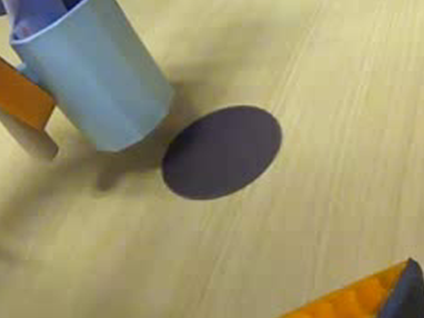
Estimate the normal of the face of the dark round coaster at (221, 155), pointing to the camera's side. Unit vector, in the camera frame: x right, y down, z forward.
x=-0.43, y=-0.67, z=-0.60
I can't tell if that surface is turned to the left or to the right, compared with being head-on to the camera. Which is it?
left
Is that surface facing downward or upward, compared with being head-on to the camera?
up
